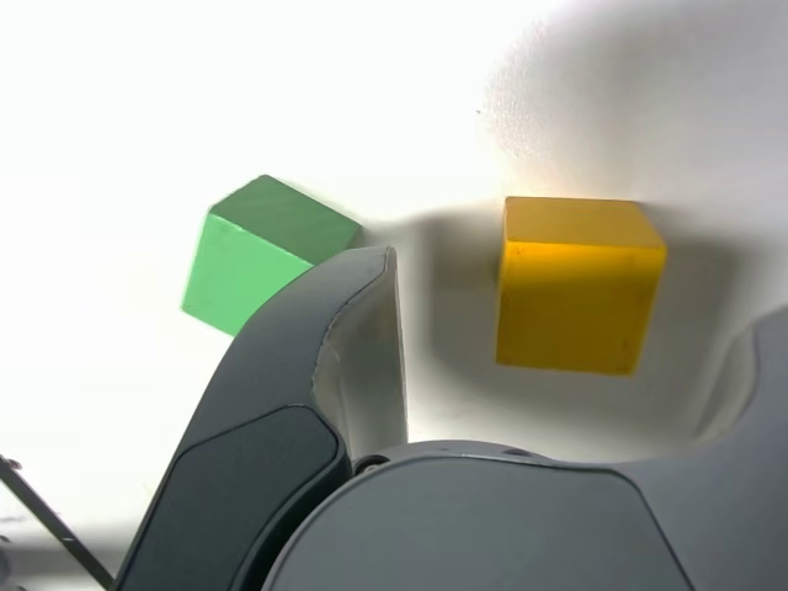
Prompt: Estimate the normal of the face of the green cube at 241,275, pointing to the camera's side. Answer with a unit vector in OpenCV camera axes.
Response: [-0.16, 0.44, -0.88]

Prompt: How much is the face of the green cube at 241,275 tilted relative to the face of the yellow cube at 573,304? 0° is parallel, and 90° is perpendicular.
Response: 3 degrees.

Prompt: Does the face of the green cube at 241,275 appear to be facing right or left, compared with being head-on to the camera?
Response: Left.

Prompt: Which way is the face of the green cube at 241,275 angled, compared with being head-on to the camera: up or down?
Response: Down.

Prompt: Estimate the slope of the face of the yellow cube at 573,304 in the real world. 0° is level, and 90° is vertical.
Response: 4 degrees.

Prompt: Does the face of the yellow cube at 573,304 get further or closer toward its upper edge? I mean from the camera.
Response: Closer.

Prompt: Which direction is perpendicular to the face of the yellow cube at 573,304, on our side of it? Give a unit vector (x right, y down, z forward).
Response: [-0.19, 0.42, -0.89]

